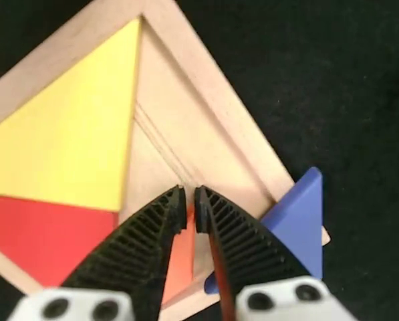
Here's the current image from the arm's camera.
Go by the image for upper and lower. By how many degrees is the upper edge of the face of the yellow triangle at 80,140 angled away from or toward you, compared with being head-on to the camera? Toward me by 20°.
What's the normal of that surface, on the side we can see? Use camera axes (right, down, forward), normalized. (0.03, 0.38, -0.93)
